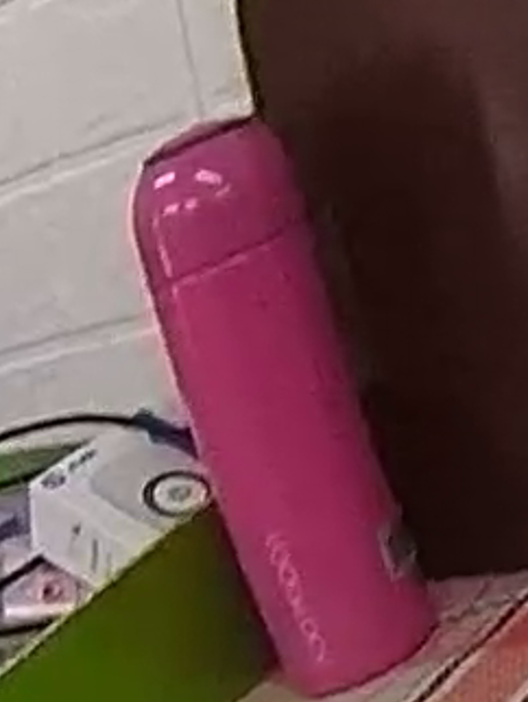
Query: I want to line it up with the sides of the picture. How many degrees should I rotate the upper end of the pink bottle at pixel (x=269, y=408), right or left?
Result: turn it right by 18°
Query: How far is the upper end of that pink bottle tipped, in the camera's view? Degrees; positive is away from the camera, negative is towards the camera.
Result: -9
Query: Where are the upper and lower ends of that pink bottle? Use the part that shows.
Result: (x=190, y=132) and (x=370, y=678)
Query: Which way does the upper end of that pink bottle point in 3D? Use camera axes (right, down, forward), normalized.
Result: x=-0.36, y=-0.93, z=-0.11
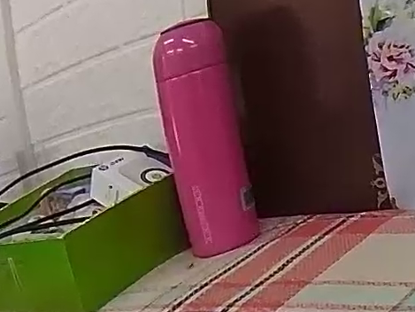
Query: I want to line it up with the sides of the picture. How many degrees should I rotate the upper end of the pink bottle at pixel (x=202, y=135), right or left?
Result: turn it right by 11°
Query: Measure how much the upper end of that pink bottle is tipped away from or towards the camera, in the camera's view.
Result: towards by 5°
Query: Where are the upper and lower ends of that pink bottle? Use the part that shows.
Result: (x=184, y=21) and (x=229, y=249)
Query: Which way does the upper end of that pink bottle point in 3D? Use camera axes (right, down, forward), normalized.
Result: x=-0.27, y=-0.96, z=-0.11
